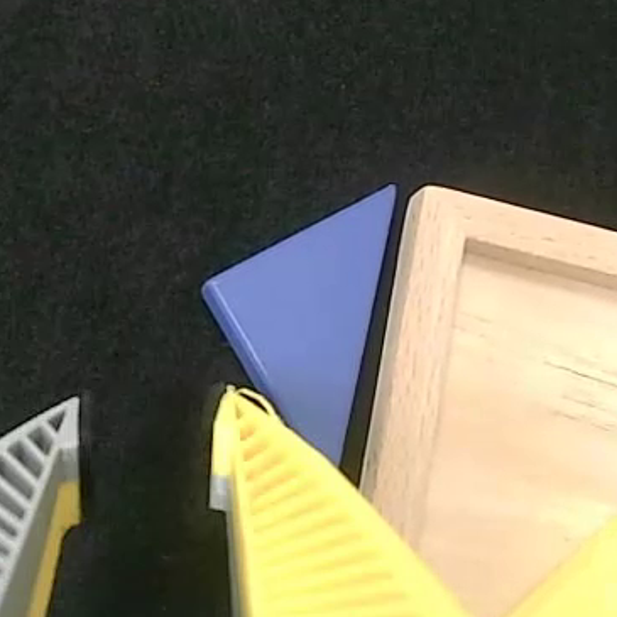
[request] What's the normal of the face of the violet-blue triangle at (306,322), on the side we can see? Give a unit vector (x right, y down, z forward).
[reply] x=0.29, y=-0.22, z=-0.93
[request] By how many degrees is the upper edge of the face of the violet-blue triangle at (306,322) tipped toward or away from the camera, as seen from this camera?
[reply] away from the camera by 12°
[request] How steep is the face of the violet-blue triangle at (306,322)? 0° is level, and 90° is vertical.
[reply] 1°
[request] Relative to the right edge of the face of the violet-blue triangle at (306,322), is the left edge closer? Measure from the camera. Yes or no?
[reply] yes
